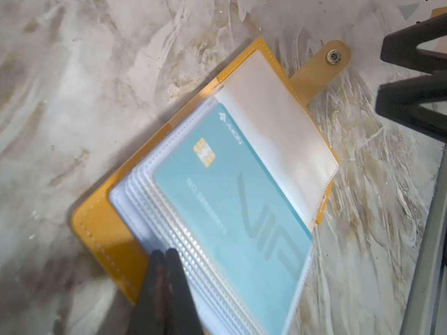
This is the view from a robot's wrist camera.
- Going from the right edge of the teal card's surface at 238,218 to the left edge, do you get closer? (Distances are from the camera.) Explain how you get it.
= Normal (right, down, forward): x=0.69, y=-0.16, z=-0.71
Result: yes
